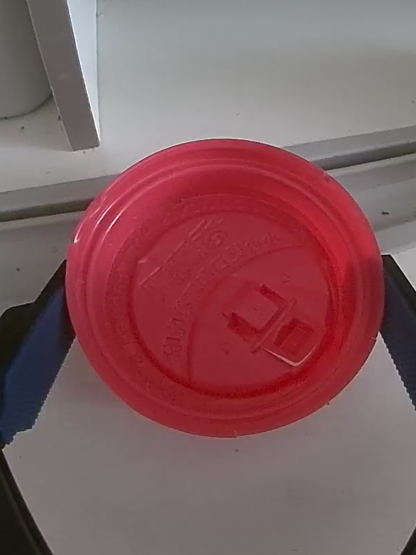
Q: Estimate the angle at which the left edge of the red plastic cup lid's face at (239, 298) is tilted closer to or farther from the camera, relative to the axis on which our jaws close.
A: 1 degree farther
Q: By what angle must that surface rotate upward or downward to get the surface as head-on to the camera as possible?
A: Turn it 7 degrees down
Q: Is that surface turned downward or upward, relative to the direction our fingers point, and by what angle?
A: 41 degrees up
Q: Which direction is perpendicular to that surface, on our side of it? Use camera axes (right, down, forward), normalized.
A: x=-0.03, y=-0.16, z=-0.99
